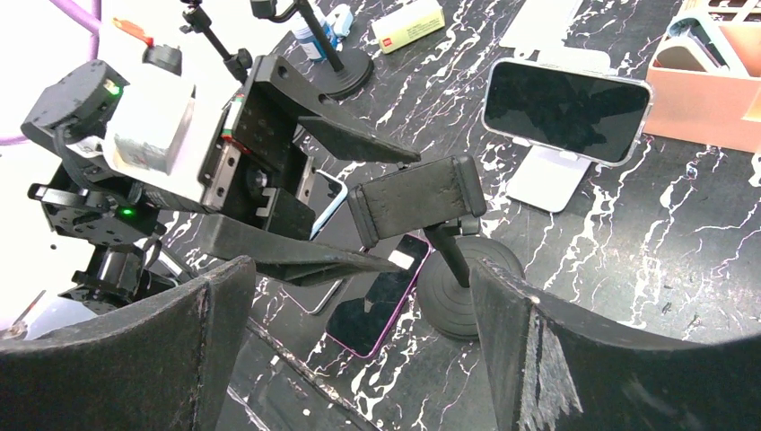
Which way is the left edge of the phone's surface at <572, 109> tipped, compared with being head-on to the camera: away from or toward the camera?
Away.
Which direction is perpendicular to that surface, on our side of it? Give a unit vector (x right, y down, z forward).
x=-0.66, y=0.32, z=-0.68
